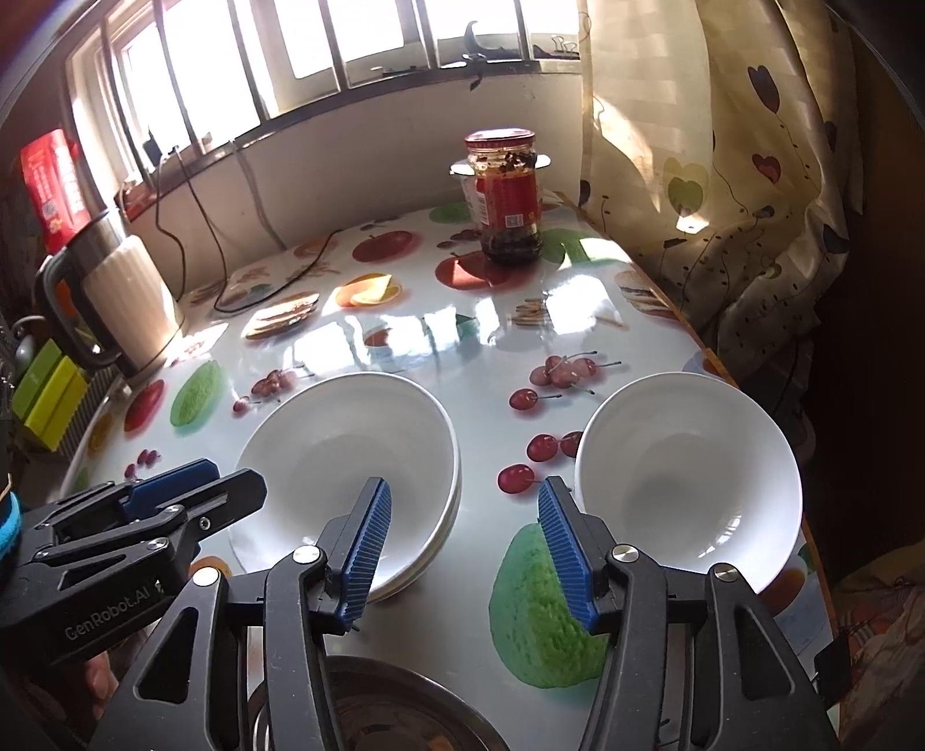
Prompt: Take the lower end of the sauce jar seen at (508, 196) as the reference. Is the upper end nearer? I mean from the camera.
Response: yep

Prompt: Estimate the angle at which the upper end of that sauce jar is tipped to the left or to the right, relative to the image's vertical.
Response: left by 7 deg

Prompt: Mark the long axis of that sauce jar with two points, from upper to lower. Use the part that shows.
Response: (498, 128) and (515, 265)

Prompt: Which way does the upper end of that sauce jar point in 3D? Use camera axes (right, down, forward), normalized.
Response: x=-0.16, y=-0.68, z=-0.71

